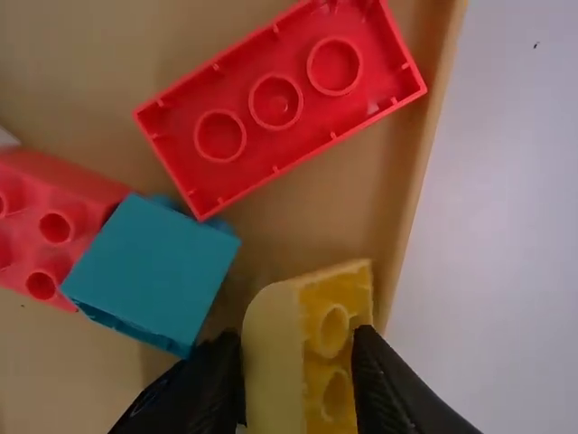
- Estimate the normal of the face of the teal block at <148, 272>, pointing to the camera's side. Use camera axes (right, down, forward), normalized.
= [0.23, -0.36, -0.91]
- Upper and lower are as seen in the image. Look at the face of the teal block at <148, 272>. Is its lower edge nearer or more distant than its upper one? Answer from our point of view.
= nearer
